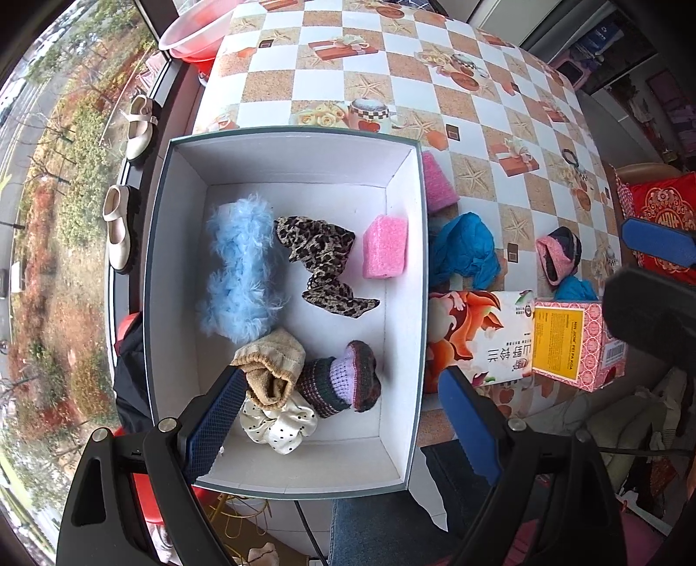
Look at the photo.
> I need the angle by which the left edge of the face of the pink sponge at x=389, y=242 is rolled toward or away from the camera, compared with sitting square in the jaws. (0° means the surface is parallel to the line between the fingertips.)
5 degrees toward the camera
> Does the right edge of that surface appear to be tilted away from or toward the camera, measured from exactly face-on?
away from the camera
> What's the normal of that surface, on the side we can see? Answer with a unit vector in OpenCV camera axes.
(0.12, -0.03, -0.99)
